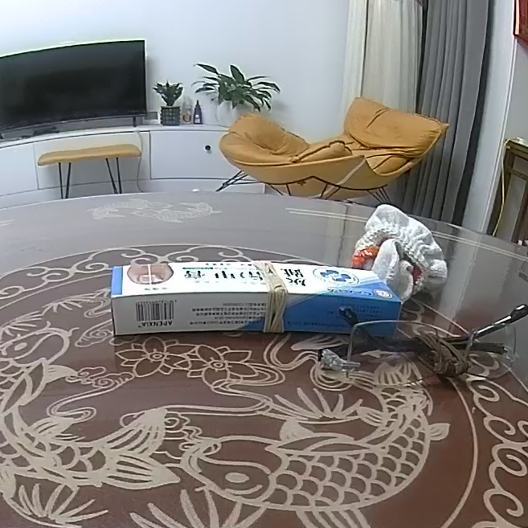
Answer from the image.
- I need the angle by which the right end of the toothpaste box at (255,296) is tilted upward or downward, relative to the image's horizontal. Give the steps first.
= Ends: right (401,306); left (108,301)
Result: down by 1 deg
